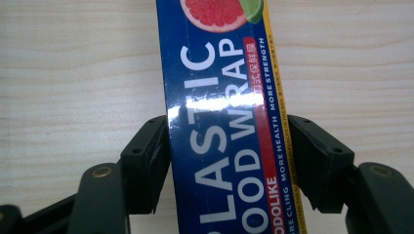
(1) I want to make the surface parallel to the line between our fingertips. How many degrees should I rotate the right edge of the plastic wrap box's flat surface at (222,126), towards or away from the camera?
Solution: turn it towards the camera by 3 deg
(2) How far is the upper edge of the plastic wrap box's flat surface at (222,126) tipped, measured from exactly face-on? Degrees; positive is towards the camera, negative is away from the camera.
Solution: -6
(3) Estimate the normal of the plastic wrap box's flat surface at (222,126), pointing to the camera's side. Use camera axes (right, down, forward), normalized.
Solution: (0.05, -0.14, -0.99)
